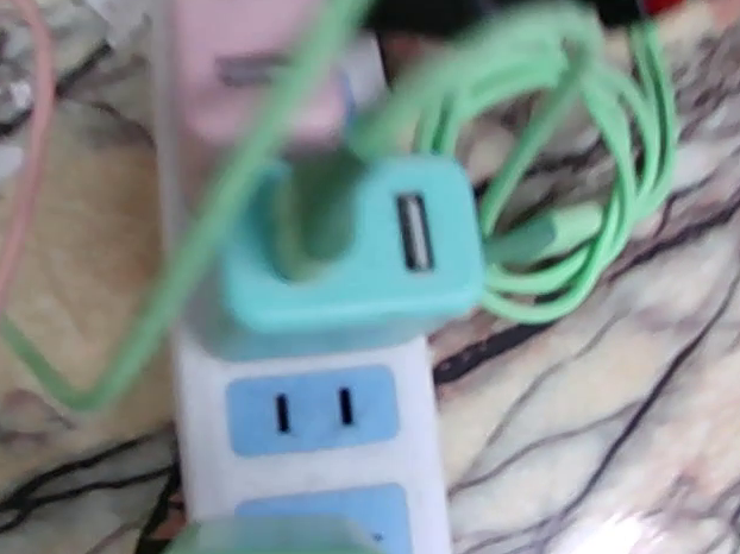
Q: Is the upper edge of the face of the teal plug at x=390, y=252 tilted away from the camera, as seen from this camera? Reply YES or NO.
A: YES
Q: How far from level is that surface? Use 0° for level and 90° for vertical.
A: 7°
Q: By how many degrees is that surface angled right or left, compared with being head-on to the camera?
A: Right by 21°
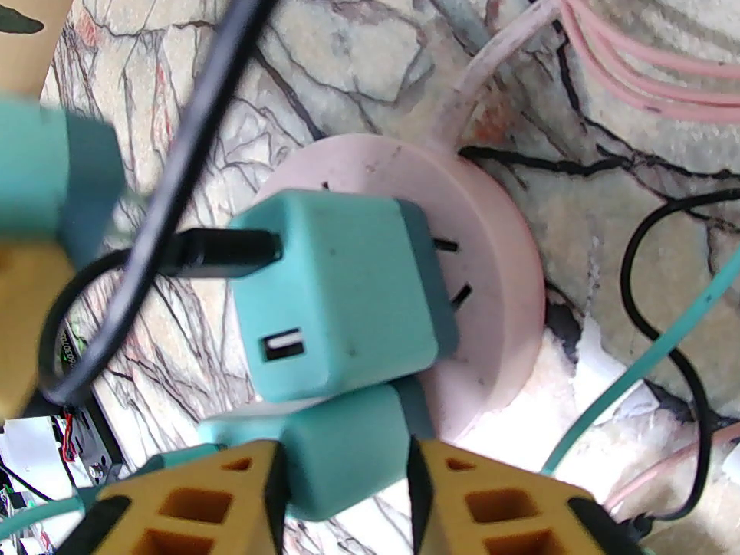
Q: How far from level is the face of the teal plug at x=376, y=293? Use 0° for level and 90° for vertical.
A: 87°
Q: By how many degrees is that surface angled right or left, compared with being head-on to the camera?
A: Right by 50°
